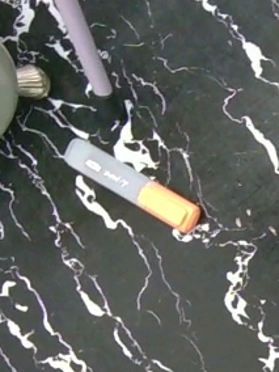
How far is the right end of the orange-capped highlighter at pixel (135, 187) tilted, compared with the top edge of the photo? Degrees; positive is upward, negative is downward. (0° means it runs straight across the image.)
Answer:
-30
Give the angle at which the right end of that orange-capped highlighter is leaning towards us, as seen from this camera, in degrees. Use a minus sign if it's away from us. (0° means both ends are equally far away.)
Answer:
34
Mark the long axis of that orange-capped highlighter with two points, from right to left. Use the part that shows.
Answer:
(197, 223) and (67, 147)
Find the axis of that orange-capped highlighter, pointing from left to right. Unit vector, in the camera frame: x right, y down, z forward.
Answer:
[0.71, 0.44, -0.55]
